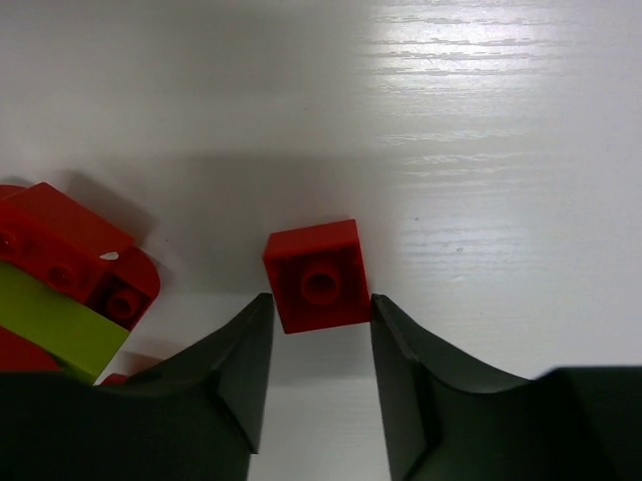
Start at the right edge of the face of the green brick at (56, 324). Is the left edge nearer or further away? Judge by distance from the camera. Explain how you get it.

Normal (right, down, forward): x=0.64, y=-0.69, z=-0.33
Result: Nearer

